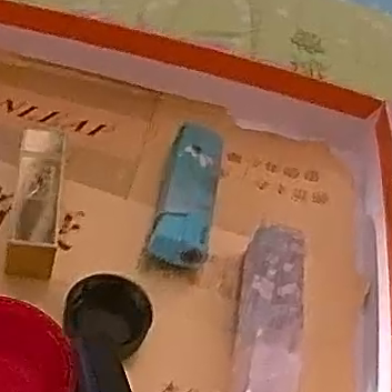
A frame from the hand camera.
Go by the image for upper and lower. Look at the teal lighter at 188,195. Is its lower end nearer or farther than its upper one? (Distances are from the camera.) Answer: nearer
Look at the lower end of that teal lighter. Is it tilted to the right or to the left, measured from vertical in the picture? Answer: to the left
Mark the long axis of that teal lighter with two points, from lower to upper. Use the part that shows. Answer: 174,266 and 201,124
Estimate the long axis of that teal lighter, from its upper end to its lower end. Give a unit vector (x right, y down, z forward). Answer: x=-0.11, y=0.62, z=-0.78
